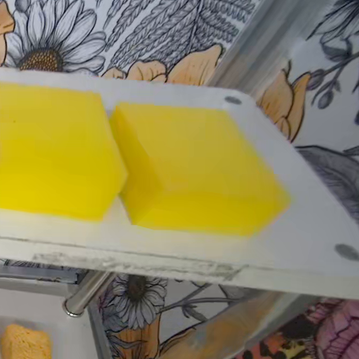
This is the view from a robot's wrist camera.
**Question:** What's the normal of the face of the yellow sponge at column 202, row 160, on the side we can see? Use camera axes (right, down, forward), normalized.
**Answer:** (0.48, -0.74, -0.47)

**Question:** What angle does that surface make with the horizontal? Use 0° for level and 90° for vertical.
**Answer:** 2 deg

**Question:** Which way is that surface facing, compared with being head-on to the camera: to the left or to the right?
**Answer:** right

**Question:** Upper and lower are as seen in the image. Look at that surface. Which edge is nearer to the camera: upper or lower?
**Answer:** lower

